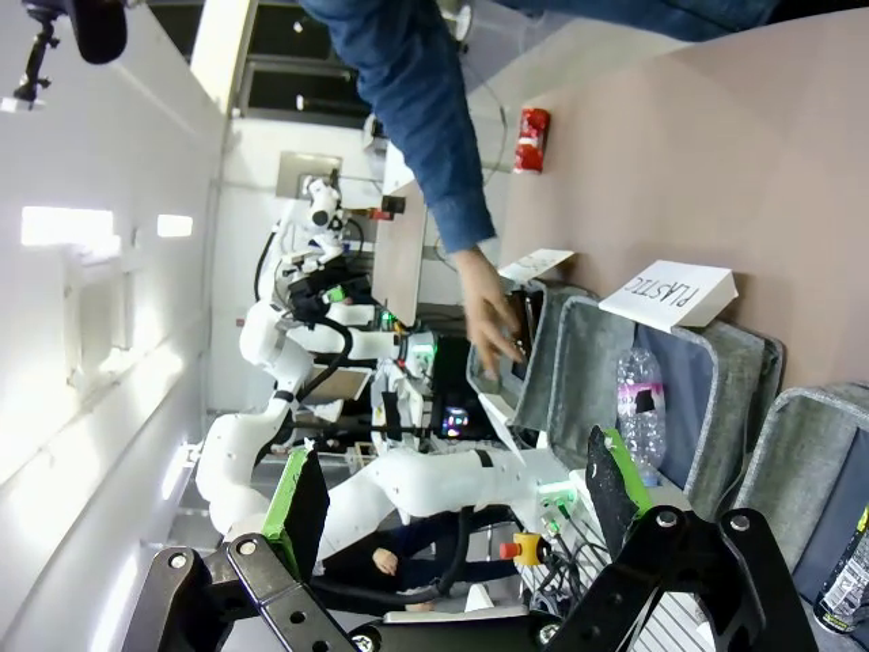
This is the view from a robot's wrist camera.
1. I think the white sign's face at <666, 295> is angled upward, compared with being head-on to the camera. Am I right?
yep
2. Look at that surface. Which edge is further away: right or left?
left
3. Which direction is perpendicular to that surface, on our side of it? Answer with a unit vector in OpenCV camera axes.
(-0.53, -0.79, -0.30)
